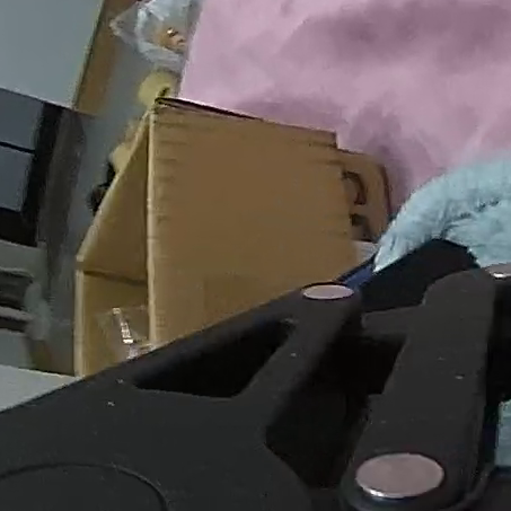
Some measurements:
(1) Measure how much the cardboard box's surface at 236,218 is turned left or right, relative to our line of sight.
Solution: Right by 14 degrees.
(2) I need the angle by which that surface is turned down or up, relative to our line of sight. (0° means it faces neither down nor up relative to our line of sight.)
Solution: Up by 29 degrees.
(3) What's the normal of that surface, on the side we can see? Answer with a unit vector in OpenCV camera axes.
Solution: x=0.23, y=-0.43, z=-0.87
